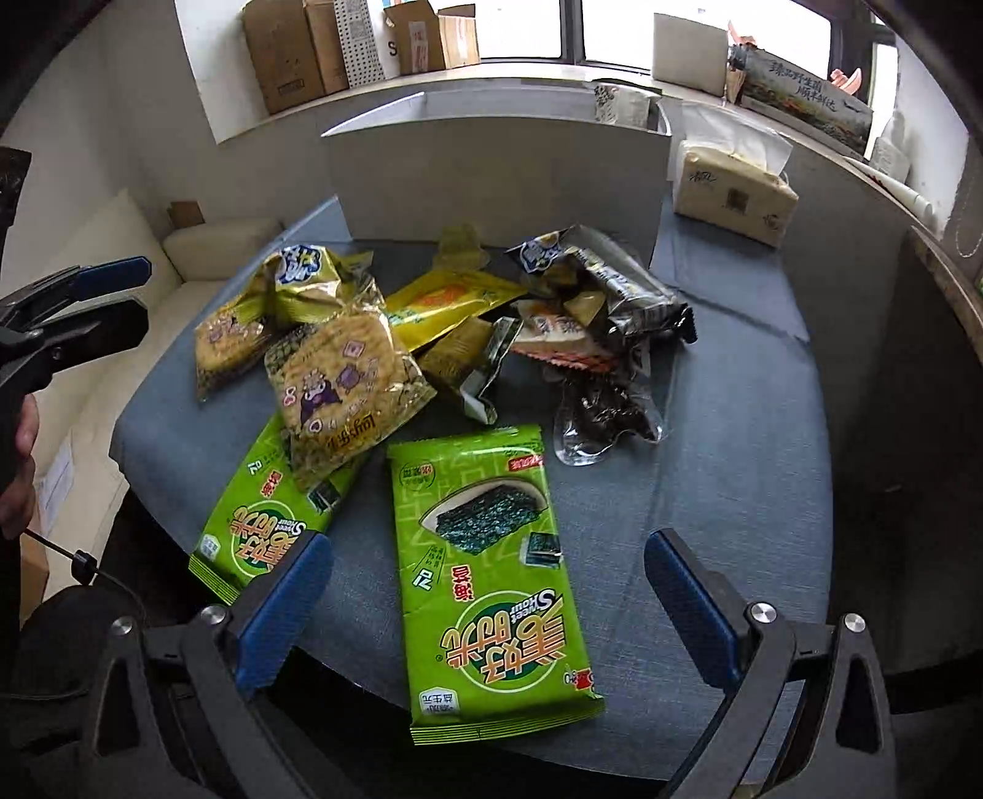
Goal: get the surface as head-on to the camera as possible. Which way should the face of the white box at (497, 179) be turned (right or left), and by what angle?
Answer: Turn it 19° right.
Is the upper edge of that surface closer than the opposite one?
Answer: Yep.
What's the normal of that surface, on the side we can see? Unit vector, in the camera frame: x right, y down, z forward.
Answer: [-0.31, 0.78, -0.54]
